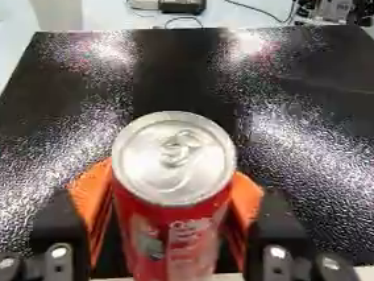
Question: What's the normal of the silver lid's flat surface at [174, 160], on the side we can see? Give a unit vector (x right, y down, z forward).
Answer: [0.05, -0.65, -0.75]

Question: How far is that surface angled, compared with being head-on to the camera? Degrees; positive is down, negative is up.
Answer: -37

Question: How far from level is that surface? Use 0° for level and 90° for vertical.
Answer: 3°

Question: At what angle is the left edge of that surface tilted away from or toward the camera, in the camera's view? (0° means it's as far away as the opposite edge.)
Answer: 1° toward the camera

